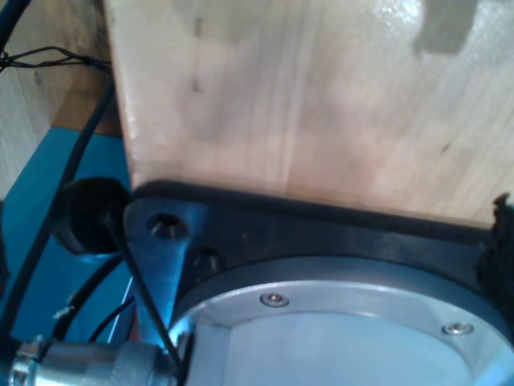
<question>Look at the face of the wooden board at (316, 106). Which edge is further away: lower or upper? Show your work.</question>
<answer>Normal (right, down, forward): x=-0.11, y=0.71, z=-0.70
Result: The lower edge</answer>
